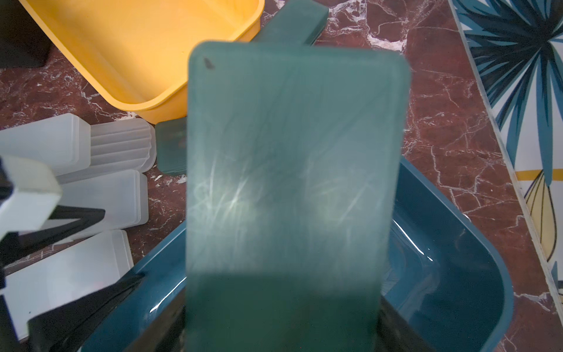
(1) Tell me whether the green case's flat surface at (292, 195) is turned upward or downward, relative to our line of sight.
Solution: down
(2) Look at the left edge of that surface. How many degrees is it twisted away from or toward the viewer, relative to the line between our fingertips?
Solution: away by 1°
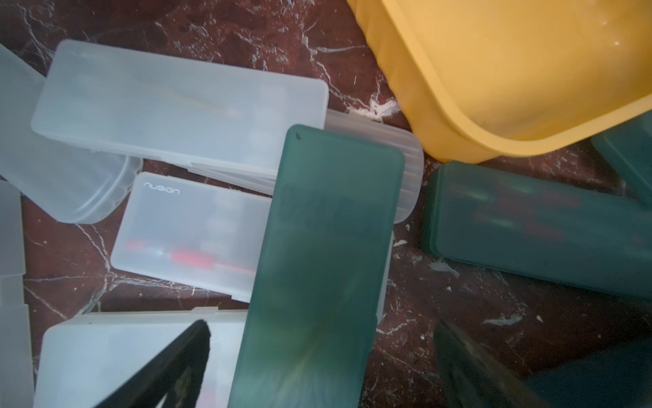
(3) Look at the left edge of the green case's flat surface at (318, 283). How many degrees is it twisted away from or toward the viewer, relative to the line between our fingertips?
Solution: 0°
